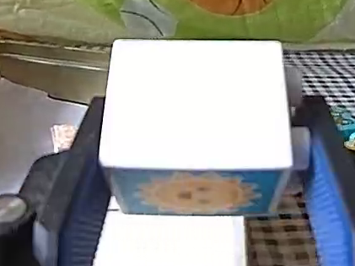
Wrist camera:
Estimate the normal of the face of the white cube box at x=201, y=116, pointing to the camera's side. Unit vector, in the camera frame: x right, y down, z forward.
(-0.04, -0.42, -0.91)

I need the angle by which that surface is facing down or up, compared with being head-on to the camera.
Up by 26°

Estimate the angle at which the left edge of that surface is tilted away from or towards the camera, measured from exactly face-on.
0°

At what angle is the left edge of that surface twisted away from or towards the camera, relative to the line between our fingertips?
Away from the camera by 1°

